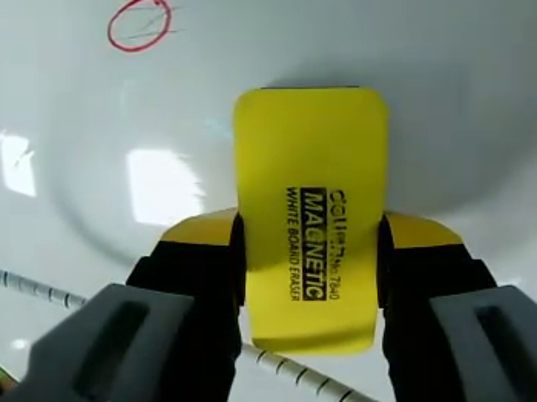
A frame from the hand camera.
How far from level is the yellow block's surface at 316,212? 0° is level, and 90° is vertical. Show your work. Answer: Normal (right, down, forward): [-0.12, 0.26, -0.96]
Up: [-0.17, 0.33, -0.93]
Result: 5 degrees.
